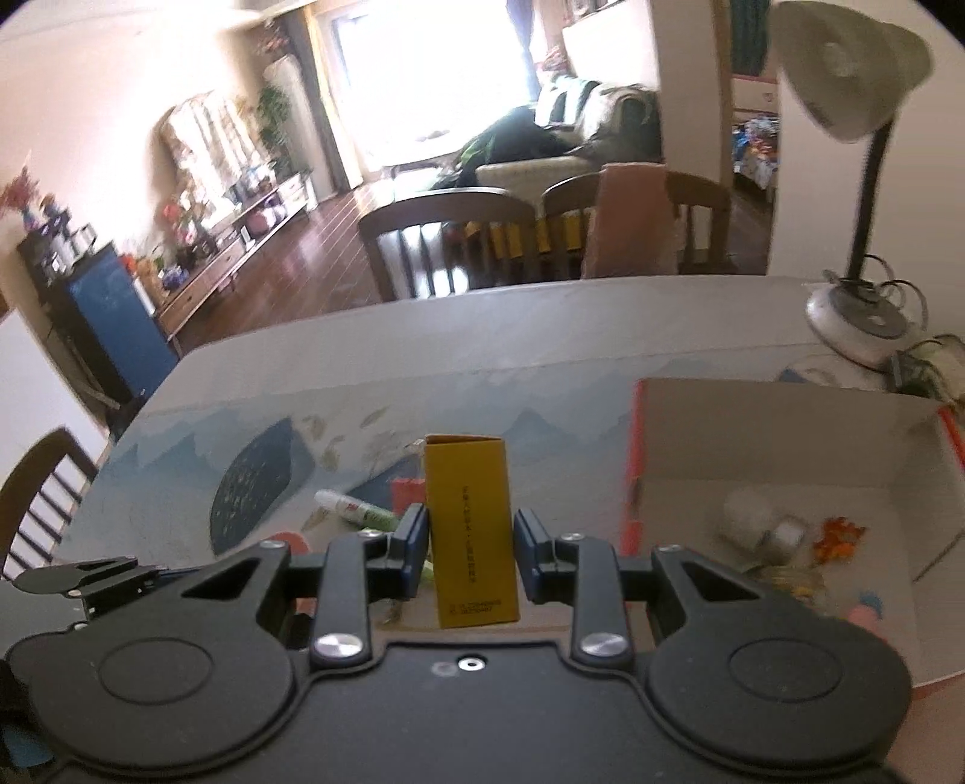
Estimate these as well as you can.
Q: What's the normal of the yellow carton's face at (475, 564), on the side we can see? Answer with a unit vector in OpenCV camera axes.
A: [0.09, -0.15, -0.99]
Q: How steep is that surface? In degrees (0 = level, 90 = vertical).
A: 43°
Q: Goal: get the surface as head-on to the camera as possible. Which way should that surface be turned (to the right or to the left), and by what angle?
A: turn it 4° left
